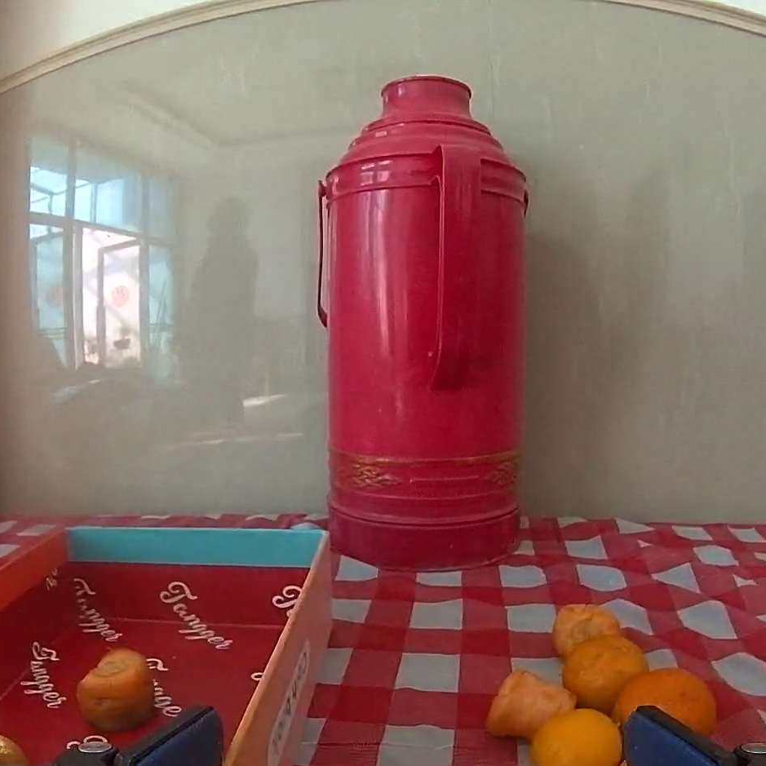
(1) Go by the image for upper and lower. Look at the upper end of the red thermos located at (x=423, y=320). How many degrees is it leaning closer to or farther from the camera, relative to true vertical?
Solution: 3° closer.
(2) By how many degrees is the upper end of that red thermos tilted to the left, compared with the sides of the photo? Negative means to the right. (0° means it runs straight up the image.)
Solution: 0
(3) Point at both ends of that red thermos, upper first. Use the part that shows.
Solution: (x=422, y=75) and (x=424, y=569)
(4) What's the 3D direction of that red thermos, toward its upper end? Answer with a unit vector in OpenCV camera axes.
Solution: (-0.02, -0.99, -0.14)
